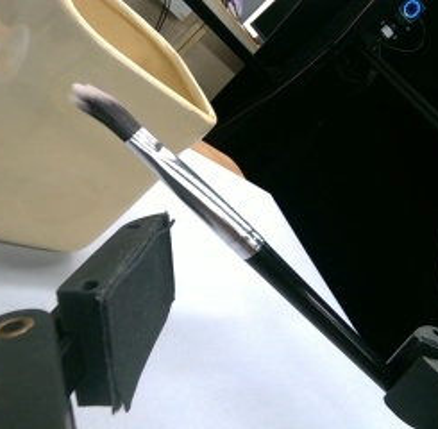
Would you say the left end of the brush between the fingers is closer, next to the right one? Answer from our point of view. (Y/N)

Y

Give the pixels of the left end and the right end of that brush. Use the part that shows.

(77, 81) and (393, 383)

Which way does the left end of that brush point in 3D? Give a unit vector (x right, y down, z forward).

[-0.69, -0.67, -0.26]

